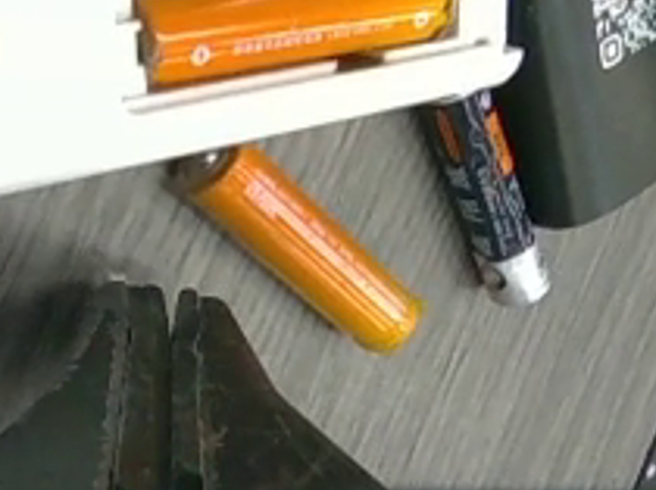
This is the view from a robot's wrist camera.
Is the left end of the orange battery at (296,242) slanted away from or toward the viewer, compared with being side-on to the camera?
Toward.
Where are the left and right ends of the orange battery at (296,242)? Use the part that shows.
(188,145) and (405,341)
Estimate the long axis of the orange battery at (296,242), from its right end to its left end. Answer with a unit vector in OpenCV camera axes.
(-0.55, -0.51, -0.66)
